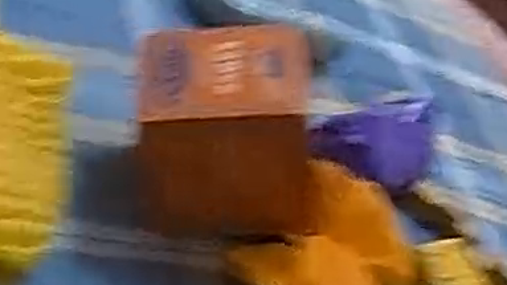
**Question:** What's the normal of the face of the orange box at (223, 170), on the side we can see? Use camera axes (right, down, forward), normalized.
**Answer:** x=0.03, y=0.60, z=-0.80

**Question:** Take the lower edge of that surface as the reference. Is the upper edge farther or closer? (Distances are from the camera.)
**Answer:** closer

